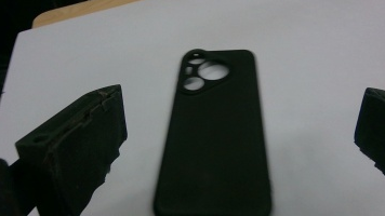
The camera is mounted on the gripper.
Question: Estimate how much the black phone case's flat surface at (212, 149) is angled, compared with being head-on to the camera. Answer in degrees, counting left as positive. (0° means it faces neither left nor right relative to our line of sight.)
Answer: 5

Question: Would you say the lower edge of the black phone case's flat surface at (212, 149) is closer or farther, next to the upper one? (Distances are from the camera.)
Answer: closer

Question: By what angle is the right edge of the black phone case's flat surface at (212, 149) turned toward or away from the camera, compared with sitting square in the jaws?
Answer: 4° toward the camera

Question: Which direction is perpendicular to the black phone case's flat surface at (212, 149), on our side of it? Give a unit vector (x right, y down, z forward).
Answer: (-0.15, -0.61, -0.78)

